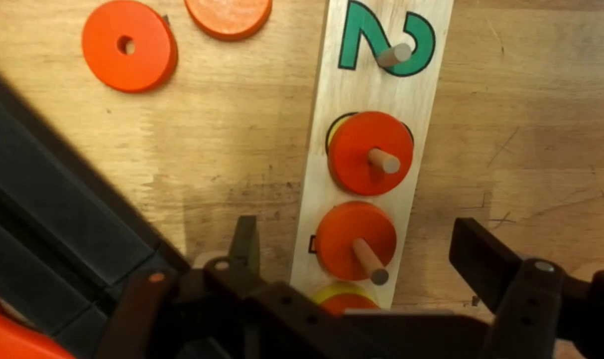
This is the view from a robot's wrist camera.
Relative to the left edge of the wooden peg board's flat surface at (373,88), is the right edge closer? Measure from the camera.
Nope
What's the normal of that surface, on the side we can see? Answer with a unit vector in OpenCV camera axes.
(0.14, 0.21, -0.97)
